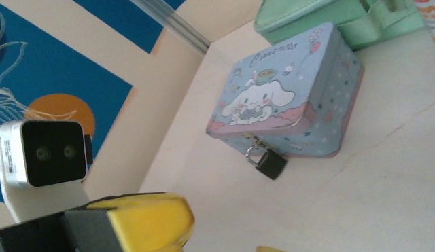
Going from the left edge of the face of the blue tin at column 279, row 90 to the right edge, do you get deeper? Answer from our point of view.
No
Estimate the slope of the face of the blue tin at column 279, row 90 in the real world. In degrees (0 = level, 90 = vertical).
1 degree
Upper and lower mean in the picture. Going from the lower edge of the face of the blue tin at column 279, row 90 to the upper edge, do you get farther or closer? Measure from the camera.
Farther
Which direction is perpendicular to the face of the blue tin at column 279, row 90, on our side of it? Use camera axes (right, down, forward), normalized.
(-0.75, -0.48, -0.46)
